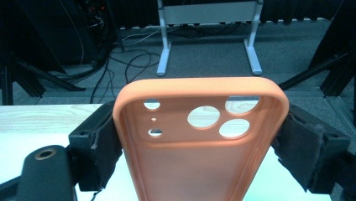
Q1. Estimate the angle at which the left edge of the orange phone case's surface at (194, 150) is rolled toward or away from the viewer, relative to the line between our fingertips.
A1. toward the viewer by 1°

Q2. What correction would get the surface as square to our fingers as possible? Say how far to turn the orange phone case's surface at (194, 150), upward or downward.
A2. turn it upward by 14°

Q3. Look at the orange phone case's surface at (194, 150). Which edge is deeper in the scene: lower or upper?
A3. the lower edge

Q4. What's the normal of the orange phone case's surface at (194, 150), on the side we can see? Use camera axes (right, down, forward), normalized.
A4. [0.03, 0.53, -0.84]

